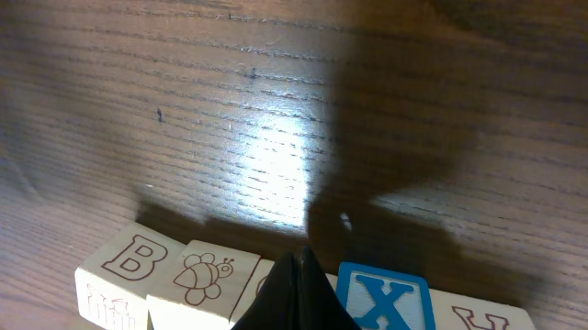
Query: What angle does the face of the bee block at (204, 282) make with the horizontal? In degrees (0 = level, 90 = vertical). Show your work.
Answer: Normal (right, down, forward): x=0.11, y=-0.81, z=-0.58
Up: x=-0.26, y=0.41, z=-0.87
Result: 82°
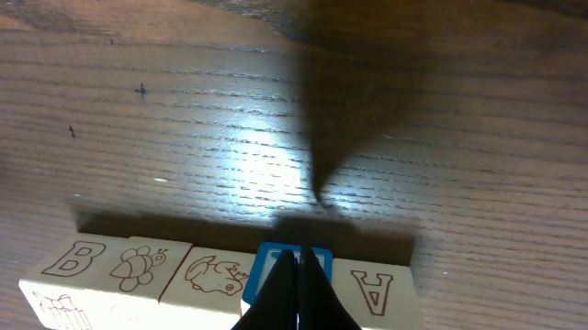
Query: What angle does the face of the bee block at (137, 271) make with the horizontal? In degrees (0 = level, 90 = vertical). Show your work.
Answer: Normal (right, down, forward): x=0.00, y=-0.88, z=-0.47
Up: x=-0.16, y=0.45, z=-0.88
Result: 89°
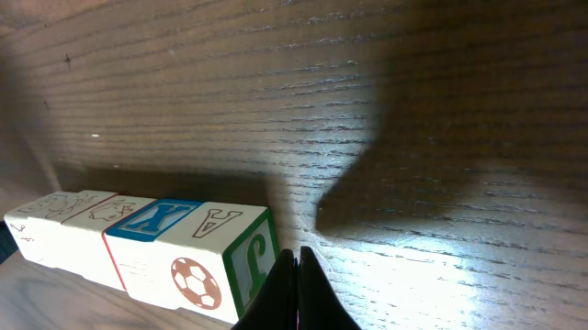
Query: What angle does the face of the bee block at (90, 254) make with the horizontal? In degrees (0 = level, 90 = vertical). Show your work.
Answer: Normal (right, down, forward): x=-0.42, y=0.34, z=-0.84
Up: x=-0.42, y=0.35, z=-0.83
Result: 1°
